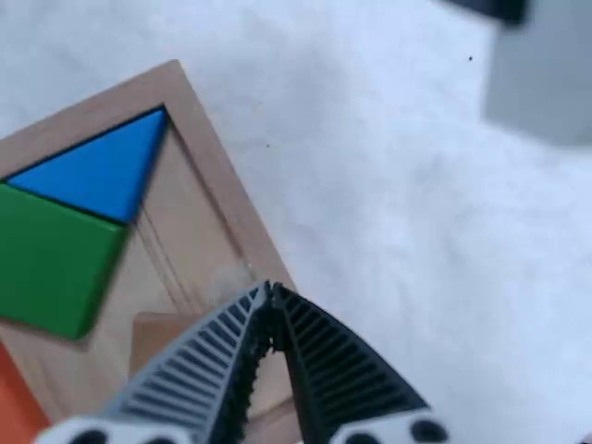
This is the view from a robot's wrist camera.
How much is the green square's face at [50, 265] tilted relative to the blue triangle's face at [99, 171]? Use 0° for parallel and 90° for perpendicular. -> 6 degrees
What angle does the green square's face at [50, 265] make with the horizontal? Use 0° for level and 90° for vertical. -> 4 degrees
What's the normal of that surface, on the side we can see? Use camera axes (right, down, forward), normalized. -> x=0.12, y=0.04, z=-0.99
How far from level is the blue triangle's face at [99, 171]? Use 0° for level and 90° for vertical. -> 2 degrees
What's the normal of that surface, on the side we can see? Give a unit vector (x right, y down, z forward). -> x=0.10, y=-0.06, z=-0.99
